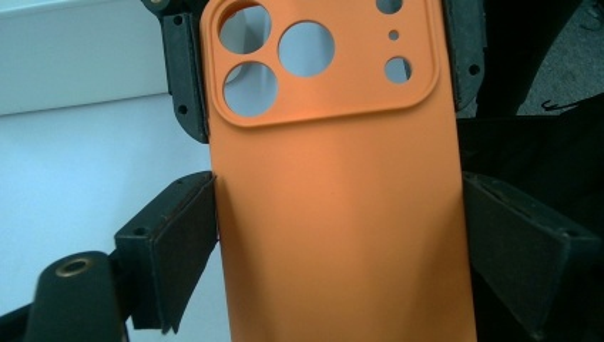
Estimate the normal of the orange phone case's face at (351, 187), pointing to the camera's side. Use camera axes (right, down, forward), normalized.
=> x=-0.07, y=0.00, z=-1.00
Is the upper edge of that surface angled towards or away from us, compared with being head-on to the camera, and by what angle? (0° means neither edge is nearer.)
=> Towards by 3 degrees.
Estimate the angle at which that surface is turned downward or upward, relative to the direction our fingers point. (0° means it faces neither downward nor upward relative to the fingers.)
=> Up by 17 degrees.
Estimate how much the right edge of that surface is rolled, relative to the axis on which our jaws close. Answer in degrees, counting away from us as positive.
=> -4
